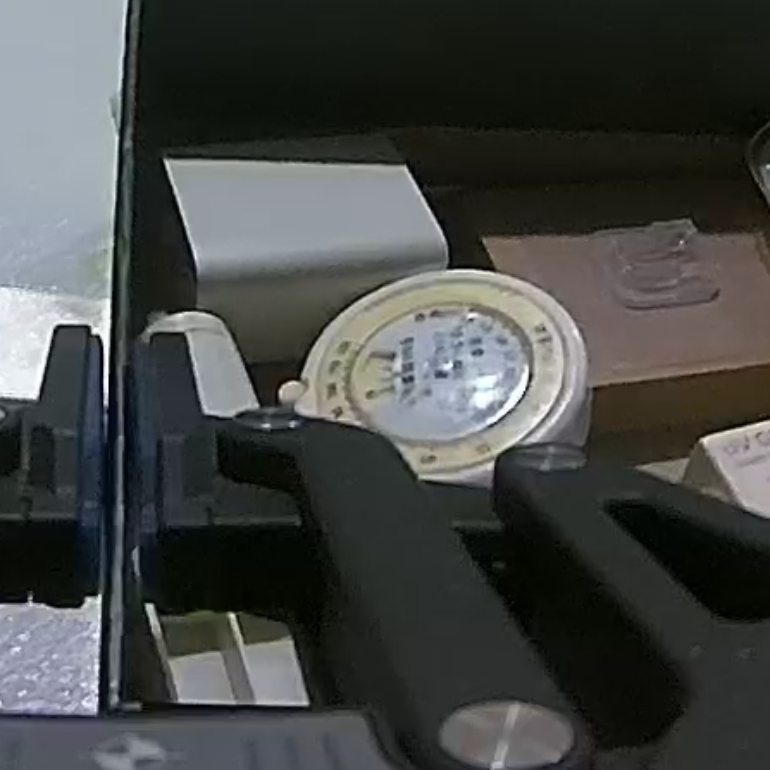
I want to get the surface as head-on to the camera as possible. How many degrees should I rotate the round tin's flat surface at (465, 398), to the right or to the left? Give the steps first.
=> Normal (right, down, forward): [-0.11, -0.66, -0.74]
Result: turn it 5° right
